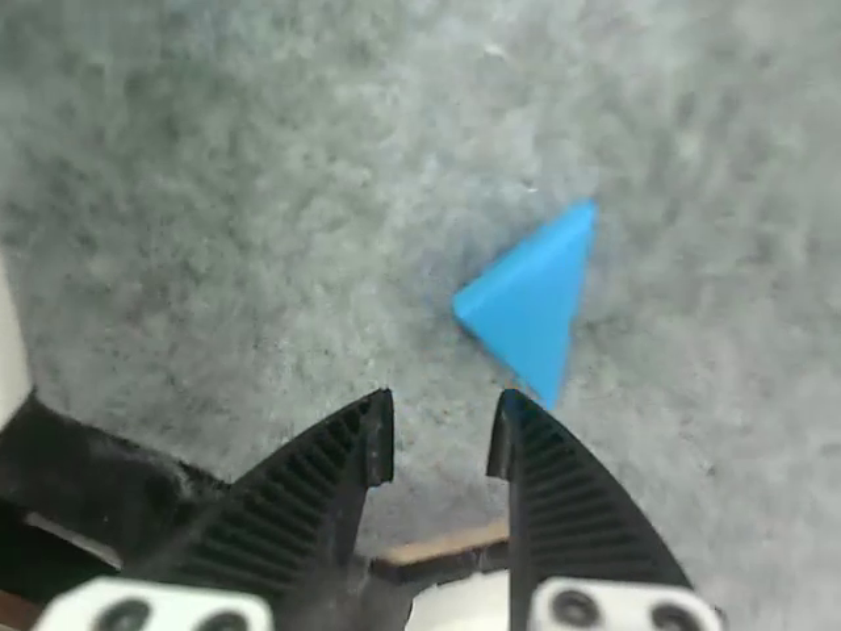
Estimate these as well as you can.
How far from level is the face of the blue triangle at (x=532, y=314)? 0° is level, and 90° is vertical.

2°

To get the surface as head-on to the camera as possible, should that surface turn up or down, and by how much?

turn it up by 34°

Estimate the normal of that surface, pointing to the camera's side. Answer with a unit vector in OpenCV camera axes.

[0.02, 0.55, -0.83]

